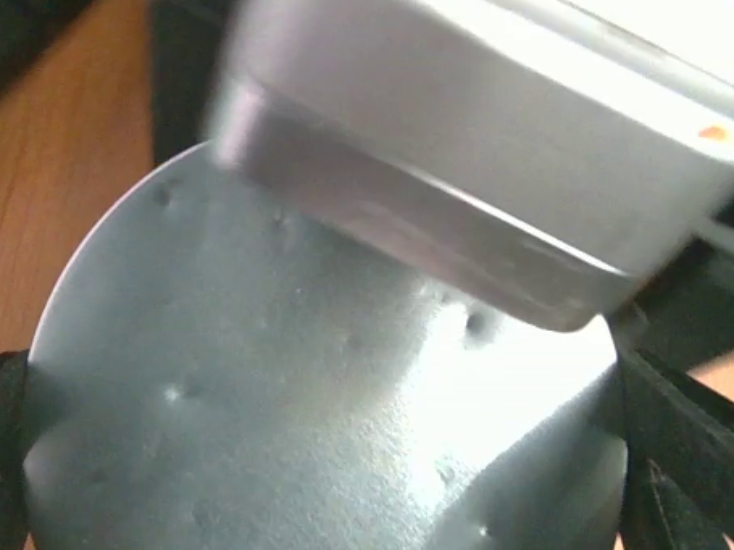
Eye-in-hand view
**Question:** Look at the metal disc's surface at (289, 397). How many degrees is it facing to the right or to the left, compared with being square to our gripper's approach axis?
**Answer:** 1 degree to the left

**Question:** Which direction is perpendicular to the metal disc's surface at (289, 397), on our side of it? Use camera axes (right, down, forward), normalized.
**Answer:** x=0.05, y=-0.06, z=-1.00

